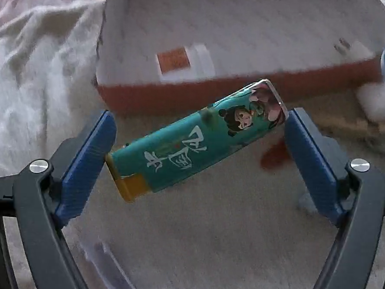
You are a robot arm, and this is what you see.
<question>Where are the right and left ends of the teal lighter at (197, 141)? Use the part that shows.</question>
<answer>(278, 95) and (113, 181)</answer>
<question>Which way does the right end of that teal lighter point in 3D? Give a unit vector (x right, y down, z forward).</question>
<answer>[0.88, -0.47, 0.06]</answer>
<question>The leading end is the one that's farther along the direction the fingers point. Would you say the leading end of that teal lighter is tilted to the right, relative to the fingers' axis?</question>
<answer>Yep.</answer>
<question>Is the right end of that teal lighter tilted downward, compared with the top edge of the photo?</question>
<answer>Nope.</answer>
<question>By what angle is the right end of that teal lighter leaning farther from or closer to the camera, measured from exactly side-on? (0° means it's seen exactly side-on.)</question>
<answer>Farther by 6°.</answer>
